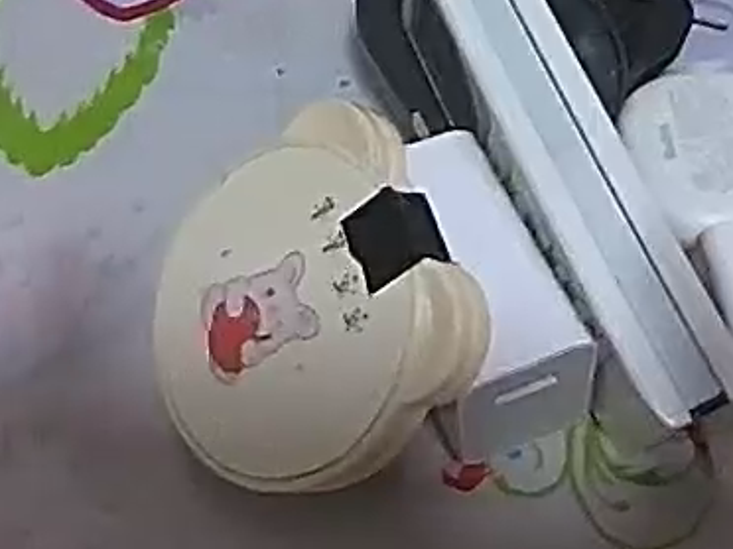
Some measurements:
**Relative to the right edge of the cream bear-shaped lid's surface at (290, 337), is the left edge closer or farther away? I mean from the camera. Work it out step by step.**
Normal (right, down, forward): [-0.65, -0.13, -0.74]
Result: Farther away

